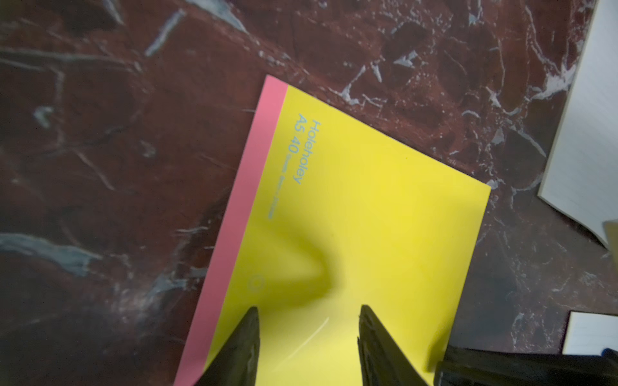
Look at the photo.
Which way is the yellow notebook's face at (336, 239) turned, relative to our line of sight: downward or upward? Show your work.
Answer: Normal (right, down, forward): x=0.35, y=0.08, z=-0.93
Result: Downward.
